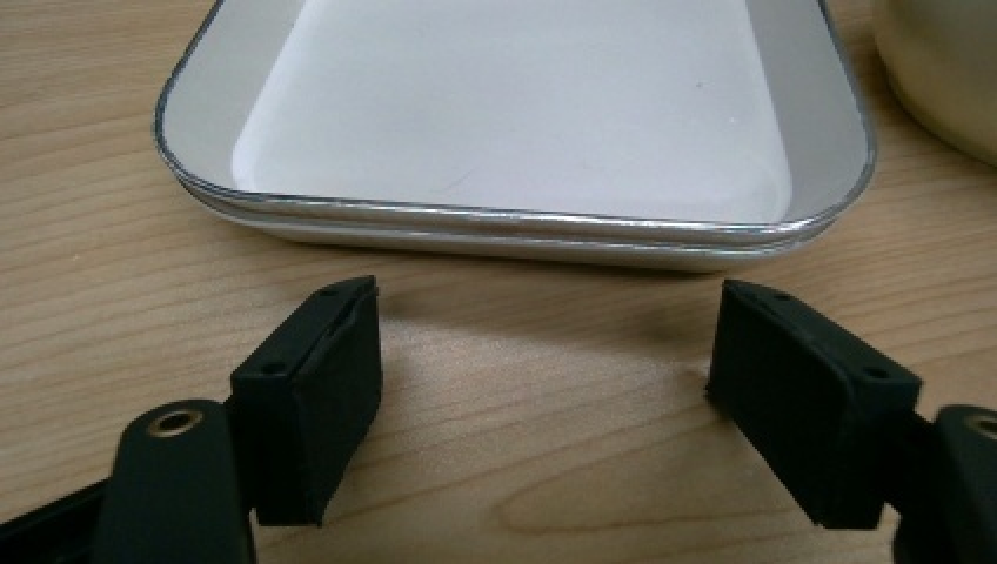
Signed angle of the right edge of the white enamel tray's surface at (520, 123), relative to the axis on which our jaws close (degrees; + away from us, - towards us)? 0
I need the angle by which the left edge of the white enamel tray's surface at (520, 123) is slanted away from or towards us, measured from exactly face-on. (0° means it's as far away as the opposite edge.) 2 degrees towards
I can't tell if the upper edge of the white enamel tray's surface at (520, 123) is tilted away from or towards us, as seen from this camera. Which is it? Away
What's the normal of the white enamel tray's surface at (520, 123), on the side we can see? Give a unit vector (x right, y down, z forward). (0.00, -0.47, -0.88)
